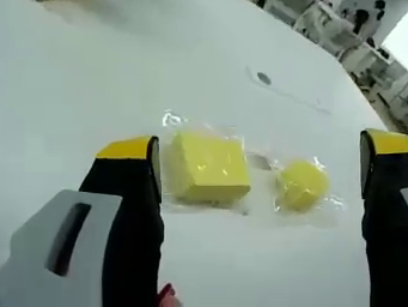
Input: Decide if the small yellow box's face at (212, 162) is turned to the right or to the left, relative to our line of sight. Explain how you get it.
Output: Normal (right, down, forward): x=0.48, y=-0.52, z=-0.70
Result: To the right.
